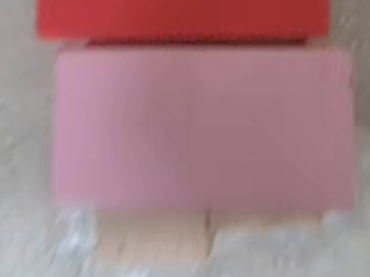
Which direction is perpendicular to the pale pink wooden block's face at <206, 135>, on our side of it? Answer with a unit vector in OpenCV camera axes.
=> [-0.10, 0.15, -0.98]
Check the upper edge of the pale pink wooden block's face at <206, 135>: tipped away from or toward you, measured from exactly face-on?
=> toward me
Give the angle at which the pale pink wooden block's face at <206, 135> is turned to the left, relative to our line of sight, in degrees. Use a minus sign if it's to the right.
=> 4
